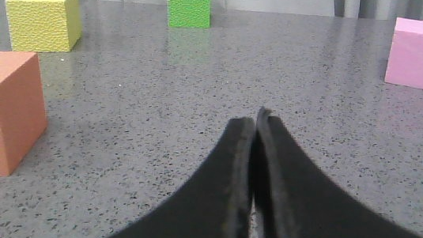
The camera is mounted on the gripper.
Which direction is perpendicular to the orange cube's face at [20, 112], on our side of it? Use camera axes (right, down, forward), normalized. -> x=1.00, y=0.03, z=0.00
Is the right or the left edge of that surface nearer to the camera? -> The left edge.
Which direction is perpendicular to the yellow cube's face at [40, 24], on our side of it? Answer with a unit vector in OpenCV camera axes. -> x=0.13, y=0.50, z=-0.86
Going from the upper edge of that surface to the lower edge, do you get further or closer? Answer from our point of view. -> Further.
